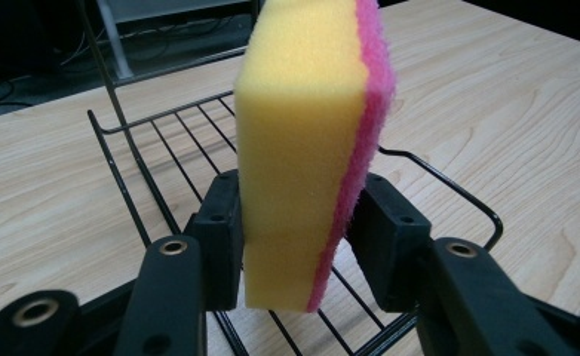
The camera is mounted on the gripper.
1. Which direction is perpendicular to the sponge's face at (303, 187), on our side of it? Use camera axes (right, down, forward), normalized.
(-0.08, 0.74, -0.67)
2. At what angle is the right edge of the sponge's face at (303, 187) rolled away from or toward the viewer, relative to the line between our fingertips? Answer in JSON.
{"direction": "toward", "degrees": 8}
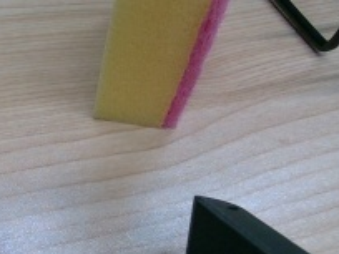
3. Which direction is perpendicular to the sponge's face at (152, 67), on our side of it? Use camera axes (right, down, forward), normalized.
(-0.01, 0.71, -0.70)
